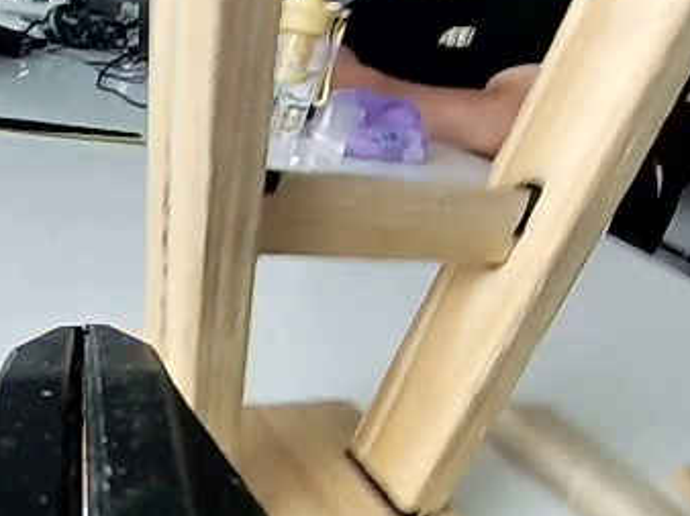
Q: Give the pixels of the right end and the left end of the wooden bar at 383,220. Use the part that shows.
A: 527,228 and 262,213
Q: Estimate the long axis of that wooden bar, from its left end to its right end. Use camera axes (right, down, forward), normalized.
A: [0.75, 0.04, 0.66]
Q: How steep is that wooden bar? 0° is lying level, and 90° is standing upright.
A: 1°
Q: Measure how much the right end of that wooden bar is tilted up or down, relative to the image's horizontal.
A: down by 3°
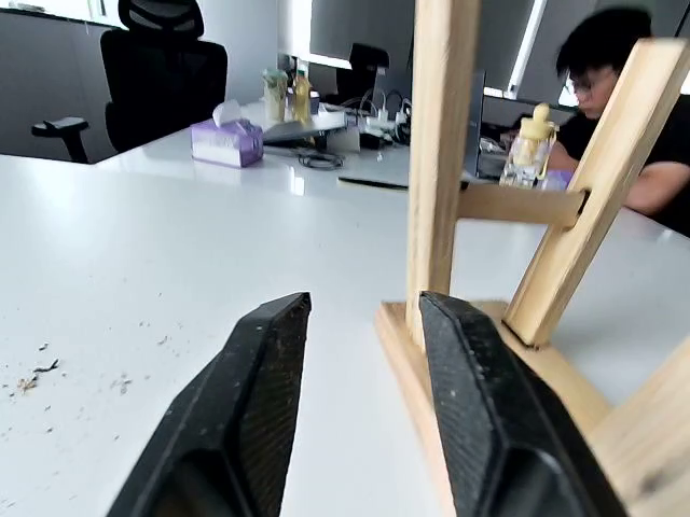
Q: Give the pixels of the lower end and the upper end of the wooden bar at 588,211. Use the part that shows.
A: 519,340 and 672,38
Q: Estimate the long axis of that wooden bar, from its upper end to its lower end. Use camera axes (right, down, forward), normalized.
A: [-0.22, 0.91, 0.35]
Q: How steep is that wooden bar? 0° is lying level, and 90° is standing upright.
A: 81°
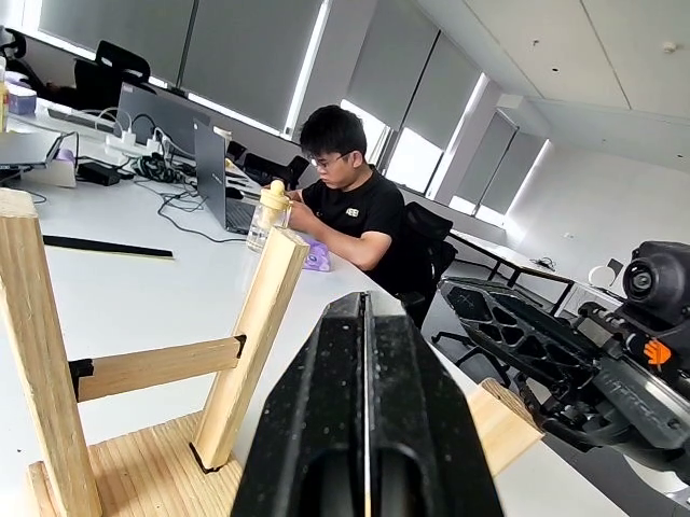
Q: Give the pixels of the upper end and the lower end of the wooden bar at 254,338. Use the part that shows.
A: 296,233 and 203,467
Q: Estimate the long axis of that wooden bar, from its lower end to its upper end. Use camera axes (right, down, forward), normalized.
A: [0.40, -0.89, -0.23]
